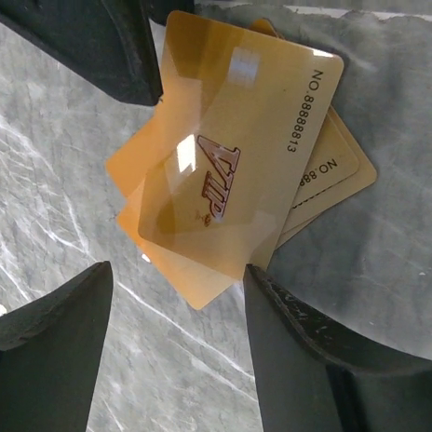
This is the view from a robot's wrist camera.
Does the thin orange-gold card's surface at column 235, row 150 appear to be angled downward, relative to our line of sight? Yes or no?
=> Yes
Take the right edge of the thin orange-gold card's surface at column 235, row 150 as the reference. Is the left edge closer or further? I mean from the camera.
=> Further
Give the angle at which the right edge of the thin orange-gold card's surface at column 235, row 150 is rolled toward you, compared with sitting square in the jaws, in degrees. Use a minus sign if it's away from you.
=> 27
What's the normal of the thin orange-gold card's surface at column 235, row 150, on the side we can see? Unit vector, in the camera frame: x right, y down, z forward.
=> x=-0.41, y=0.36, z=-0.84
